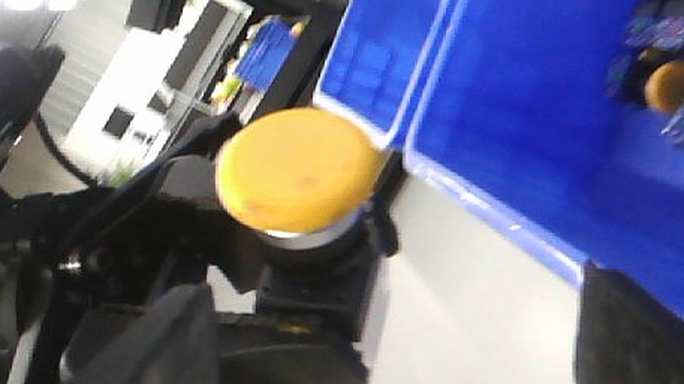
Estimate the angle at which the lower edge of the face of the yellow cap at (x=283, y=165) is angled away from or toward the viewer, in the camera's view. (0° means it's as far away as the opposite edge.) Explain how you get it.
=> Normal (right, down, forward): [-0.08, -0.65, -0.76]
Result: 43° toward
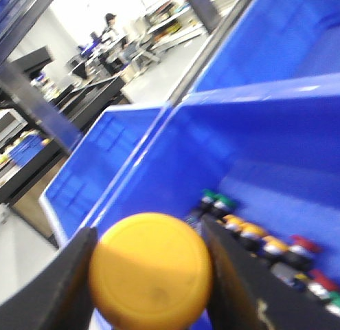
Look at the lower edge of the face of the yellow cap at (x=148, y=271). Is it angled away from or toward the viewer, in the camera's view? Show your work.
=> Normal (right, down, forward): [0.08, -0.57, -0.82]
Result: toward
